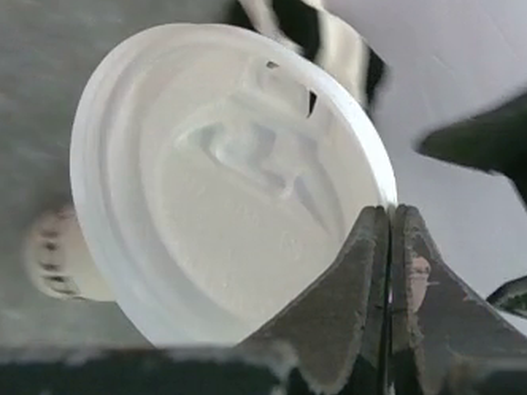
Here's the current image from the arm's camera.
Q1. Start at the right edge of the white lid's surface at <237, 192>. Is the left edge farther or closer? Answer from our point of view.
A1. Farther

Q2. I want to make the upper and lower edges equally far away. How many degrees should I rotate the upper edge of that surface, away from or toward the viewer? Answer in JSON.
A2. {"turn": "away", "degrees": 19}

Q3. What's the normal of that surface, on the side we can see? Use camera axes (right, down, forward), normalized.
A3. (-0.51, 0.28, -0.81)

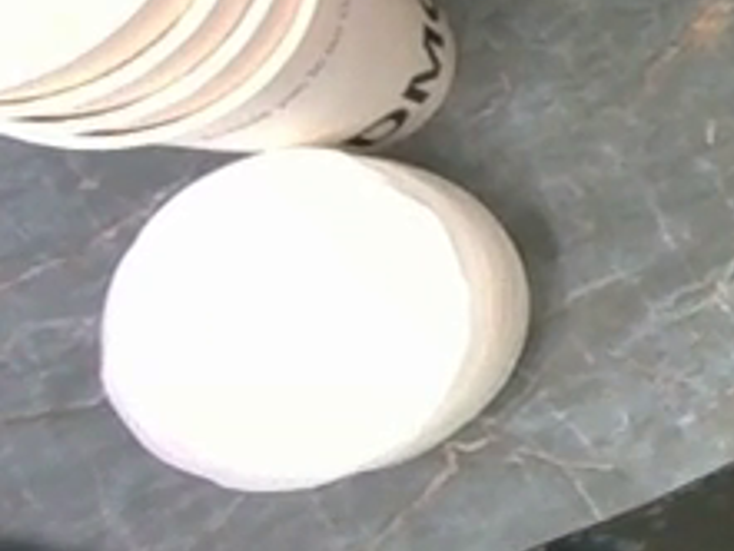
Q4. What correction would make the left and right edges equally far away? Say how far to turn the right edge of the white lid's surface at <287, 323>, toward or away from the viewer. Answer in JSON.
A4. {"turn": "away", "degrees": 29}

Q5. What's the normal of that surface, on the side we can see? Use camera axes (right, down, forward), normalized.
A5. (-0.46, -0.01, -0.89)

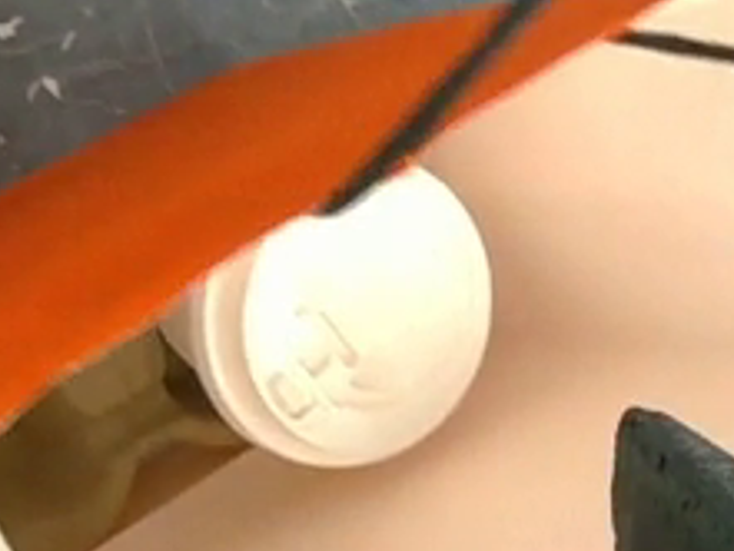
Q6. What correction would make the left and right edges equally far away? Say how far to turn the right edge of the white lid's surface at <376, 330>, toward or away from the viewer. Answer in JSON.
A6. {"turn": "toward", "degrees": 30}

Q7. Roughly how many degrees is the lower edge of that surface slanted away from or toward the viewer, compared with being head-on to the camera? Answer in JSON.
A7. {"direction": "away", "degrees": 11}

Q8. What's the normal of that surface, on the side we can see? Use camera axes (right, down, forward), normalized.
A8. (0.49, 0.13, -0.86)

